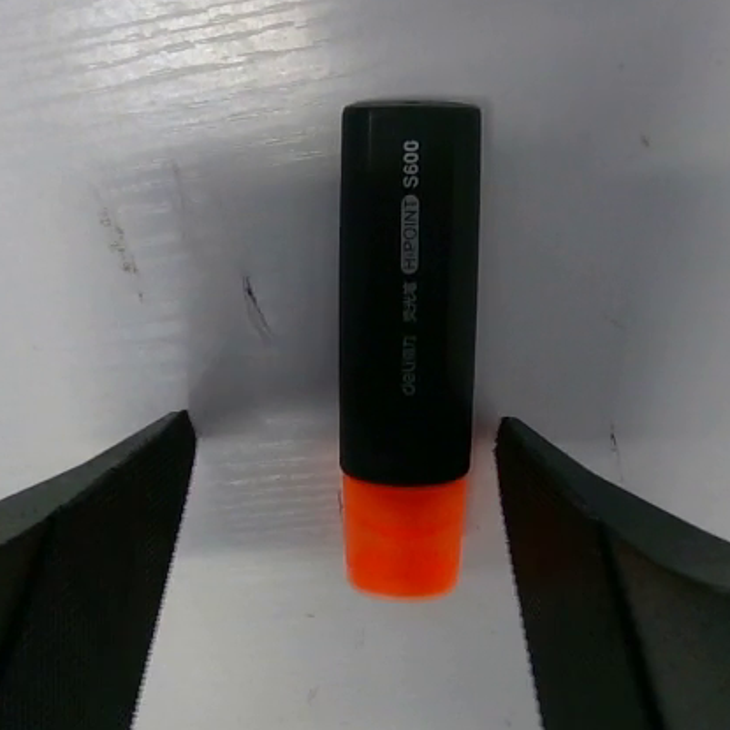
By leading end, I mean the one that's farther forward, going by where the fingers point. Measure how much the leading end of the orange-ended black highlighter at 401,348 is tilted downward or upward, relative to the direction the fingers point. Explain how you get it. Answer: Ends: upper 400,101; lower 402,597
Axis, lower to upper (right, down, forward): (-0.02, -0.92, -0.40)
Fingers: (0.02, -0.79, 0.61)
Result: Upward by 61 degrees.
